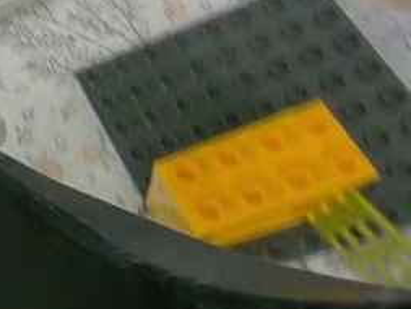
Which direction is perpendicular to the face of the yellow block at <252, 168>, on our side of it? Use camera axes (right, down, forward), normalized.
[0.09, -0.25, -0.96]
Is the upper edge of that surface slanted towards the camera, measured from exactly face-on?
nope
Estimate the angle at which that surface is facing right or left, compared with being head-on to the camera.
right by 8°
